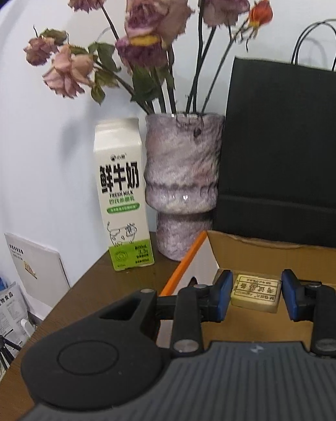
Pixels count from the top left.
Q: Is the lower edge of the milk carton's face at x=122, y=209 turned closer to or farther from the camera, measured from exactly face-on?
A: Farther
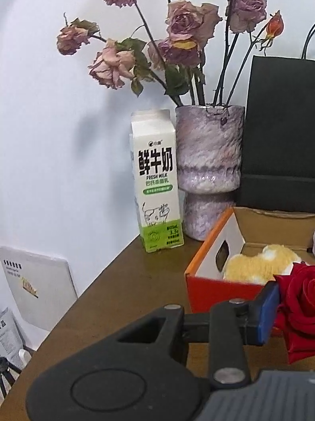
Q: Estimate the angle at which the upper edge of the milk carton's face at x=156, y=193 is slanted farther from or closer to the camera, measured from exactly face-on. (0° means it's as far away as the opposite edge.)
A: Closer by 14 degrees
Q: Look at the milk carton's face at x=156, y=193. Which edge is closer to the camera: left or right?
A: Left
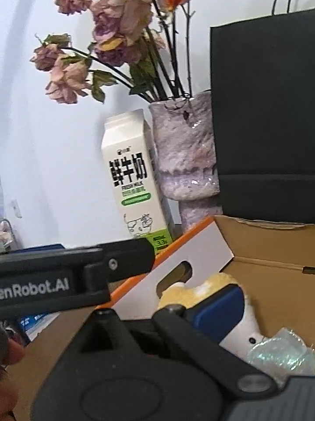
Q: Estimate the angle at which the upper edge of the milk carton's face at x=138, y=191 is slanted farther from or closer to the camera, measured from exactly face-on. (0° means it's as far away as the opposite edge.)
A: Closer by 17 degrees
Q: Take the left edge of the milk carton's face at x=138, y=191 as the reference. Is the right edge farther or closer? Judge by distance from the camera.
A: Closer
